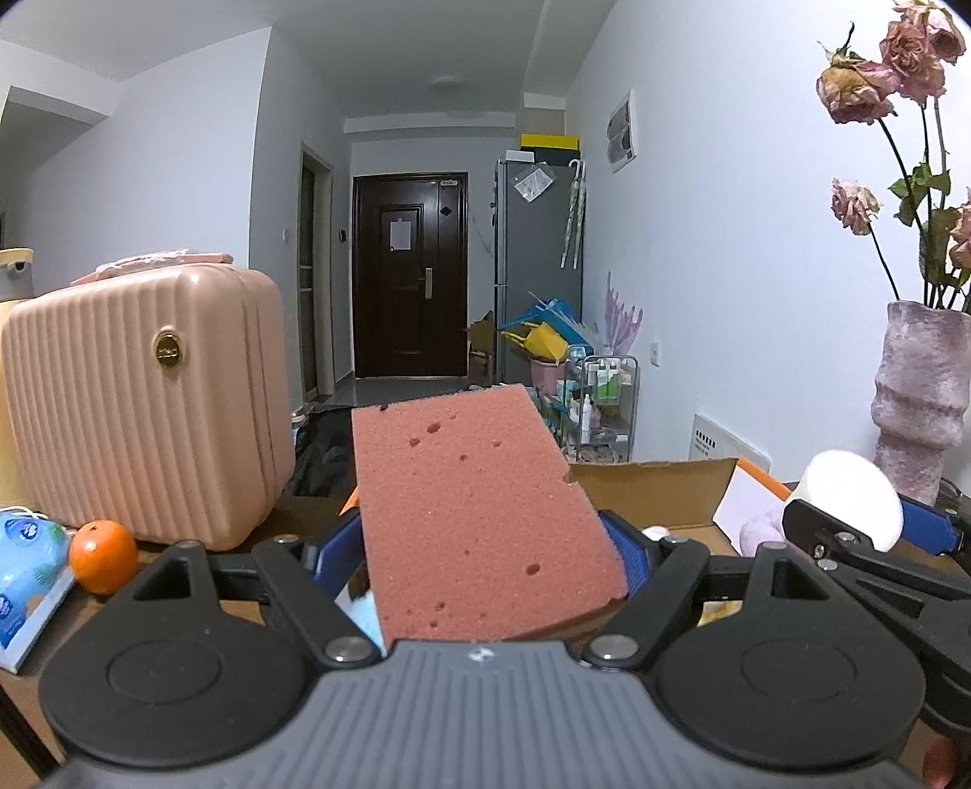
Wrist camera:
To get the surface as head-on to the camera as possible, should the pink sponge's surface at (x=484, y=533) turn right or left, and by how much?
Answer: turn it left by 1 deg
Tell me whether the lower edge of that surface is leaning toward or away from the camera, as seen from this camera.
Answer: toward
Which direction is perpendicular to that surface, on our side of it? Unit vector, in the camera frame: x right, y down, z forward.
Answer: [0.01, -0.76, -0.65]
